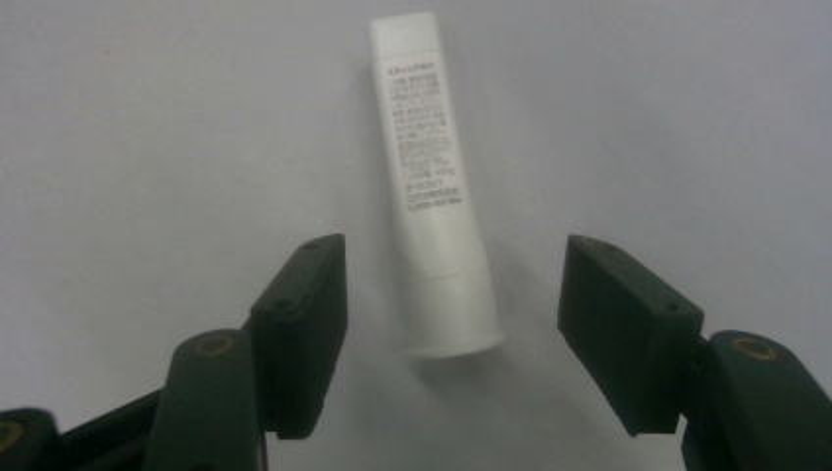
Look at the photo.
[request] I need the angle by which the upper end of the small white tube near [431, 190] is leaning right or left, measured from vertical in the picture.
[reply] 11° left
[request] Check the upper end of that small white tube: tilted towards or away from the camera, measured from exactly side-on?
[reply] away
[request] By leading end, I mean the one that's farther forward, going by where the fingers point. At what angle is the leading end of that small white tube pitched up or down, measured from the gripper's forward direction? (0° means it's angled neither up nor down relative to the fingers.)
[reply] 64° up
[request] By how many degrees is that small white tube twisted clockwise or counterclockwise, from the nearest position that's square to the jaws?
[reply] 12° counterclockwise
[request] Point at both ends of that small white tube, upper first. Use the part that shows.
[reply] [397, 15] and [462, 354]
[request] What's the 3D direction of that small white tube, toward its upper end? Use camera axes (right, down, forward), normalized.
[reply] [-0.18, -0.97, 0.13]
